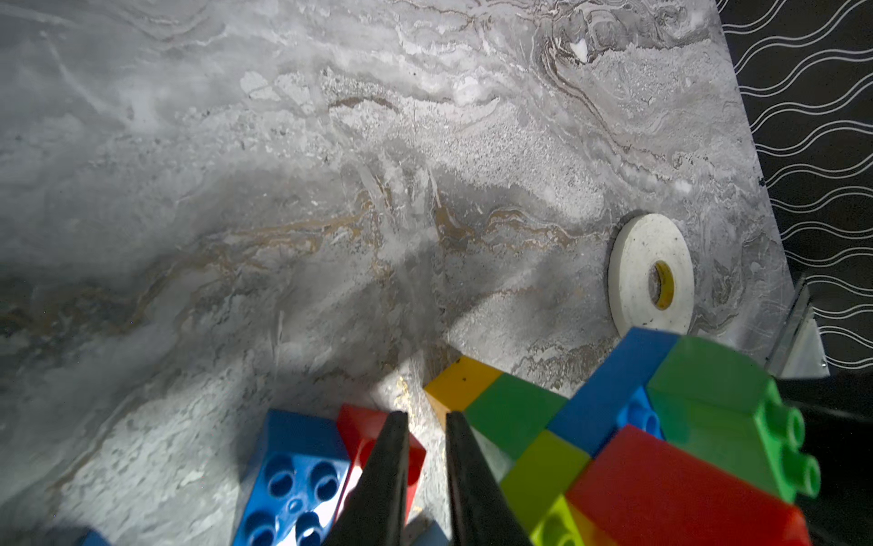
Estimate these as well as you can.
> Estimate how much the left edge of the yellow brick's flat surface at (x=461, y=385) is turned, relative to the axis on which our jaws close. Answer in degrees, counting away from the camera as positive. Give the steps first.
Normal (right, down, forward): (-0.42, -0.84, -0.35)
Line between the fingertips: (1.00, 0.00, 0.02)
Result: 25
